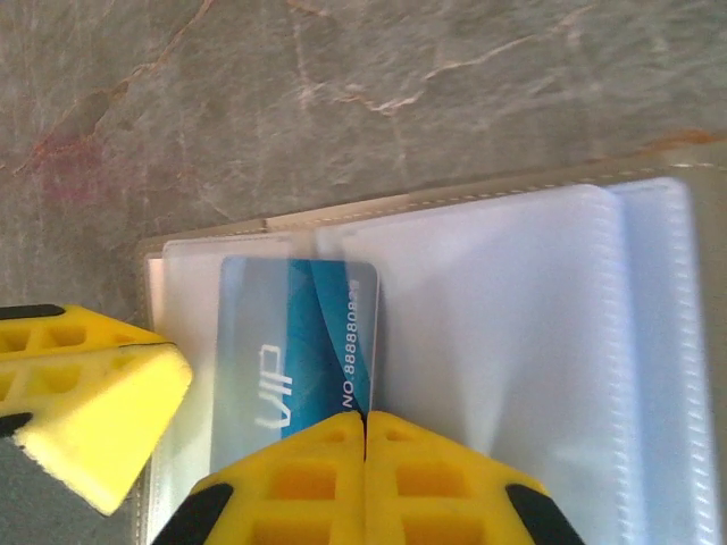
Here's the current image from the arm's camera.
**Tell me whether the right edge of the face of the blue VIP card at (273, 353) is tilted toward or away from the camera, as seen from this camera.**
Toward

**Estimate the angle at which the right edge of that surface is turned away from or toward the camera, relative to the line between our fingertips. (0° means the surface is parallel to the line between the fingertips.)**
Toward by 37°

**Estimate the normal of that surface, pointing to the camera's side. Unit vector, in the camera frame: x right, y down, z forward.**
[-0.61, -0.03, -0.79]

